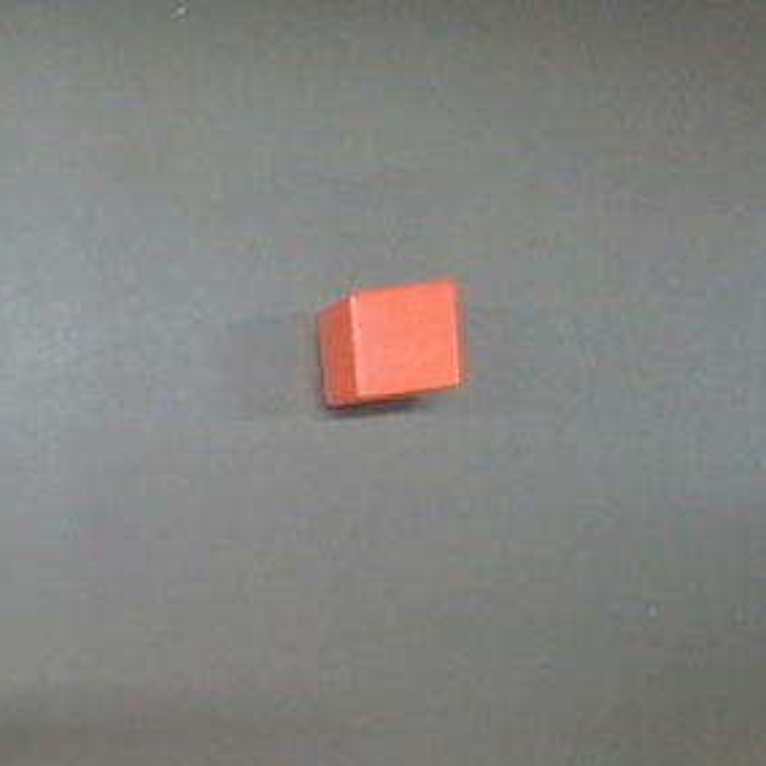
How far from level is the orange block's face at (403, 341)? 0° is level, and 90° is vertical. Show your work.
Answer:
Normal (right, down, forward): (0.37, -0.06, -0.93)
Up: (0.36, -0.10, -0.93)
Result: 2°
